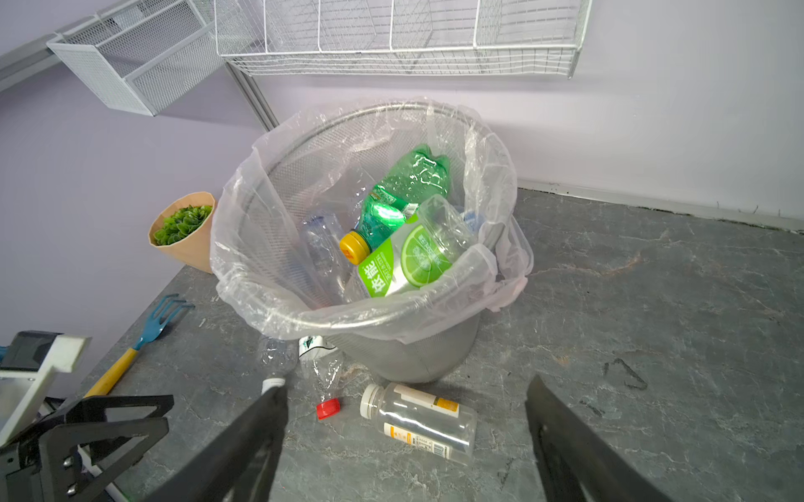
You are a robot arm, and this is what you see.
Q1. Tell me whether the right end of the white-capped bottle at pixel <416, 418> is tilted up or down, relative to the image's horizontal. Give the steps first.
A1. Ends: right <474, 442>; left <362, 396>
Result: down

